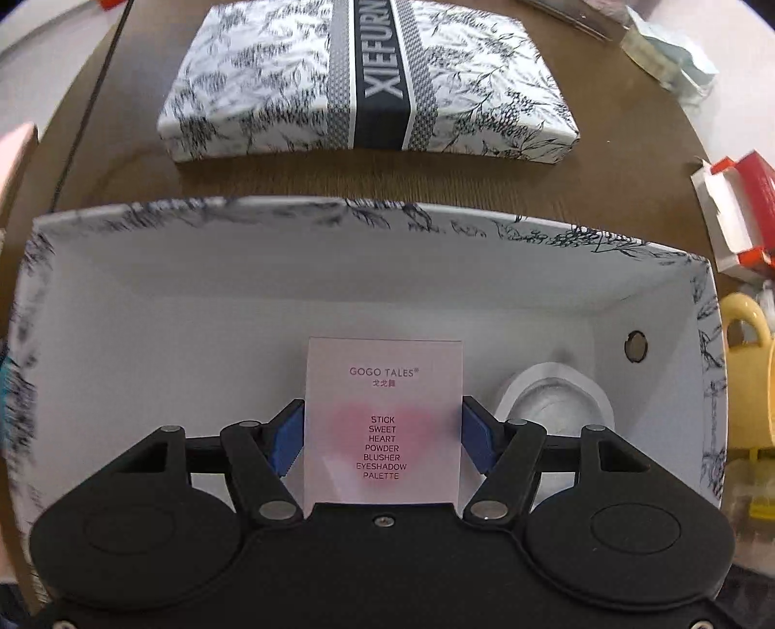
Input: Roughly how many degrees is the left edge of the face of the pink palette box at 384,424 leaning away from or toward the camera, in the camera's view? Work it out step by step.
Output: Normal (right, down, forward): x=0.08, y=-0.34, z=-0.94
Result: 4 deg toward.
